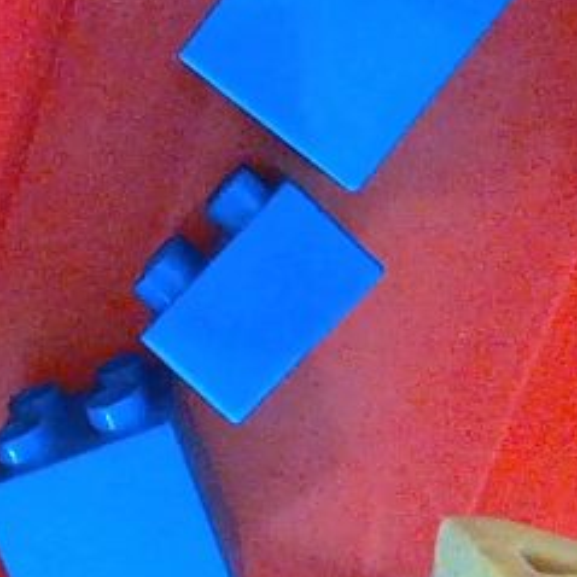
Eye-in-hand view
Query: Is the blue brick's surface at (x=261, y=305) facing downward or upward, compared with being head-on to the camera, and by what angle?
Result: Downward by 13 deg
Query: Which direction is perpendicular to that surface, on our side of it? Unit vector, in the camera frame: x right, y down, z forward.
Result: (0.10, 0.20, -0.97)
